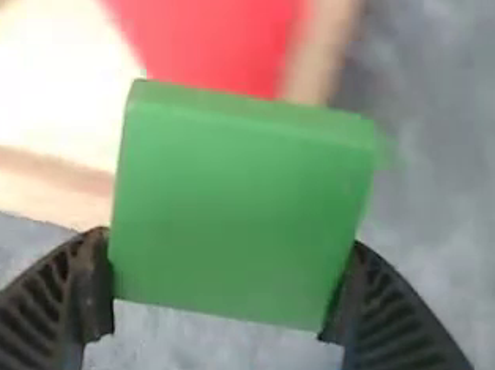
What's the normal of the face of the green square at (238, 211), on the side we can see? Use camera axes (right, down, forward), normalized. [0.00, 0.47, -0.88]
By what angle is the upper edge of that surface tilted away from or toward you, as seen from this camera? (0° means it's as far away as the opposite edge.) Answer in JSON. {"direction": "toward", "degrees": 30}
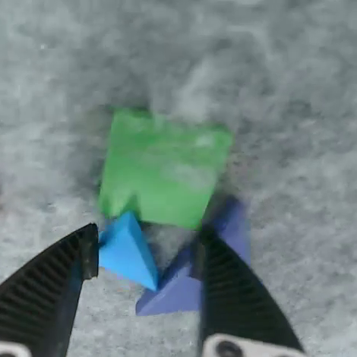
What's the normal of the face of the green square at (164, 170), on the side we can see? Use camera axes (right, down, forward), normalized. [0.15, 0.50, -0.86]
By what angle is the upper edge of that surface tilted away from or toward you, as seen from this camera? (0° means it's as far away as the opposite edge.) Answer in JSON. {"direction": "toward", "degrees": 29}
